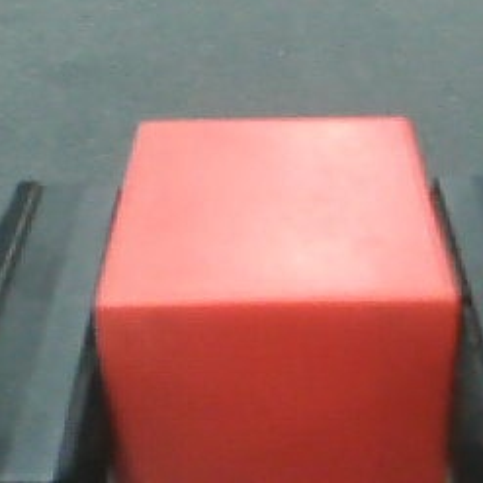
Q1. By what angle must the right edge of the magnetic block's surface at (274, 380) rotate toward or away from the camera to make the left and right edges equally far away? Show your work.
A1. Normal (right, down, forward): x=-0.04, y=0.53, z=-0.85
Result: Turn it away from the camera by 1°.

